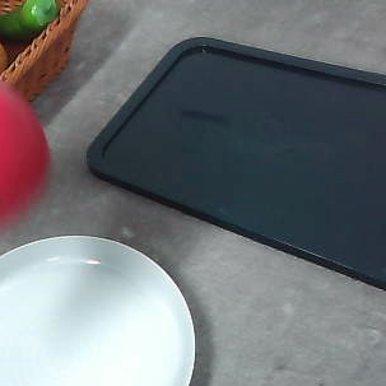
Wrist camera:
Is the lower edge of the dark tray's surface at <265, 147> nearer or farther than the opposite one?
nearer

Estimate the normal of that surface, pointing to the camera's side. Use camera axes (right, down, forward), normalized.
[-0.07, -0.64, -0.77]

